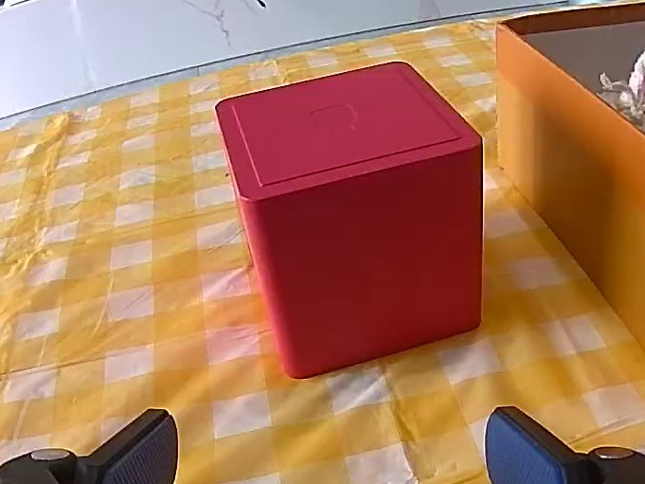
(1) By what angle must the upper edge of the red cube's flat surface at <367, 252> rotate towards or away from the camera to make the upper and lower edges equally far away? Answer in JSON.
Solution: {"turn": "away", "degrees": 35}
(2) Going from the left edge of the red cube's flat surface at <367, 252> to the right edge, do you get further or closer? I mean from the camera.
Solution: Further
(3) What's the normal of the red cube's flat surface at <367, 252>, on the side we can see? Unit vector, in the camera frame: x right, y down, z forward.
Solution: [0.24, 0.54, -0.80]
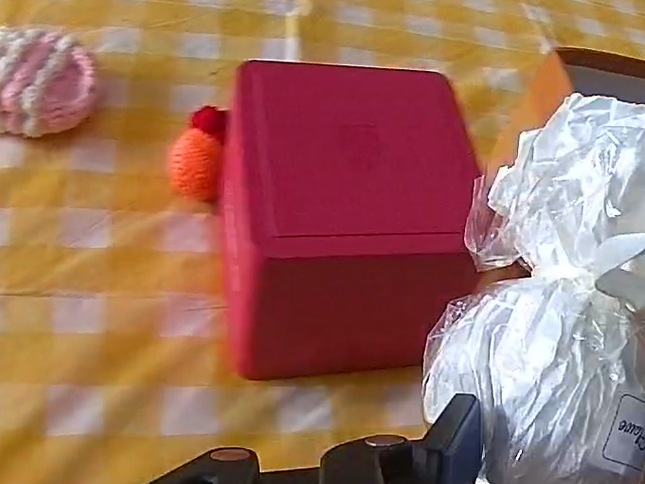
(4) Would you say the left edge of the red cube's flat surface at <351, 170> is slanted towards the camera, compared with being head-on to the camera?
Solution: Yes
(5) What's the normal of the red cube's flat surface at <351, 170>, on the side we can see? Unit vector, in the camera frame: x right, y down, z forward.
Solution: [0.17, -0.56, -0.81]
